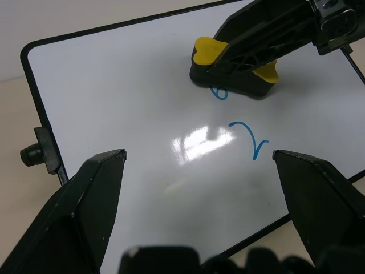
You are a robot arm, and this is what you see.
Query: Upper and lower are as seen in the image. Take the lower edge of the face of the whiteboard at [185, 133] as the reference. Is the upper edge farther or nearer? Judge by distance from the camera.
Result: farther
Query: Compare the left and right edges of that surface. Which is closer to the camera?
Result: left
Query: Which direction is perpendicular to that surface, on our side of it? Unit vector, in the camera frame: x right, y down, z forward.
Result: (0.13, -0.30, -0.94)
